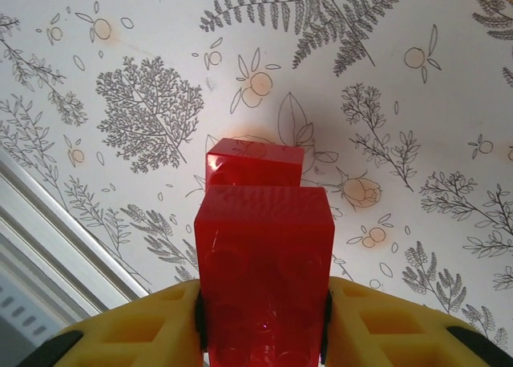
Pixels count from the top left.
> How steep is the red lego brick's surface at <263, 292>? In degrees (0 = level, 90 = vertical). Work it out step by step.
Normal (right, down, forward): [-0.05, 0.32, -0.95]
Up: [-0.18, 0.39, -0.90]
Result: 9°
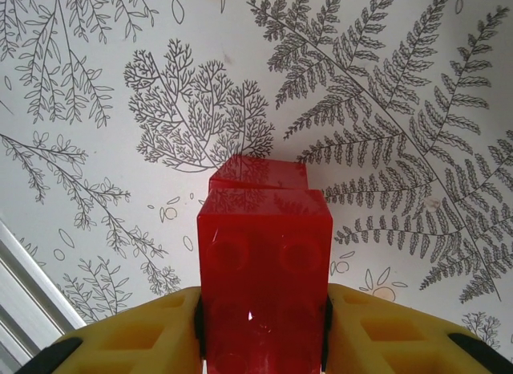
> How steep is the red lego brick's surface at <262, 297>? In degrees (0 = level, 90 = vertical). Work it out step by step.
Normal (right, down, forward): [-0.02, 0.20, -0.98]
Up: [-0.12, 0.29, -0.95]
Result: 8°
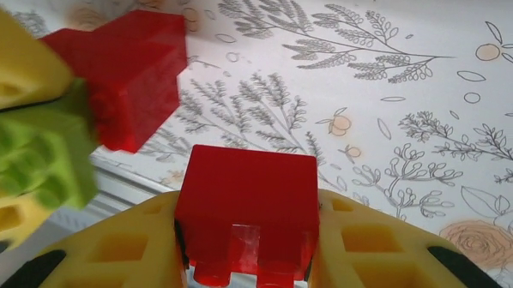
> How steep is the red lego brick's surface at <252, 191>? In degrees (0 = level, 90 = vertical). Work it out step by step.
Normal (right, down, forward): [0.01, -0.58, -0.81]
Up: [-0.30, 0.61, -0.73]
Result: 76°
